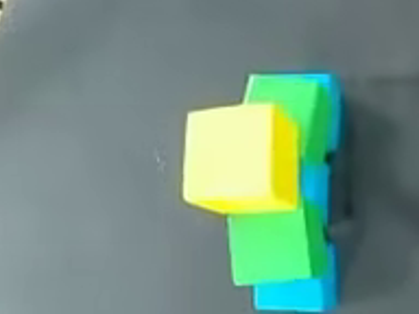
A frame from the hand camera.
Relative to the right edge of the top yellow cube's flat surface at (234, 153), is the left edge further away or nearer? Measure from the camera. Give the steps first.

Normal (right, down, forward): (-0.45, -0.23, -0.86)
Result: further away

